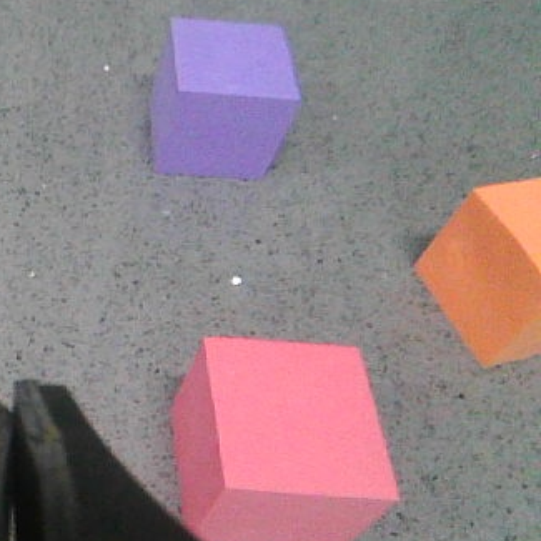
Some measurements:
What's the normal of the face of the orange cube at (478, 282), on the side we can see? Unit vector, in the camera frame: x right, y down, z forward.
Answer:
(-0.85, 0.19, -0.49)
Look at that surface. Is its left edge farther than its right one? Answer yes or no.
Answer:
yes
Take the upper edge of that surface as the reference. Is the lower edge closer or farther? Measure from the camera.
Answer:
farther
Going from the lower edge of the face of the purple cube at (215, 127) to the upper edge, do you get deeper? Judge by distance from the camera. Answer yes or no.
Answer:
no
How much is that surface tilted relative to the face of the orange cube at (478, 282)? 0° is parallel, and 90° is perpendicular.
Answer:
71°
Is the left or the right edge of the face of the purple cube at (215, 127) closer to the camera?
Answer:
the left edge
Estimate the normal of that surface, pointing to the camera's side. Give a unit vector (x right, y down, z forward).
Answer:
(0.14, 0.80, -0.58)
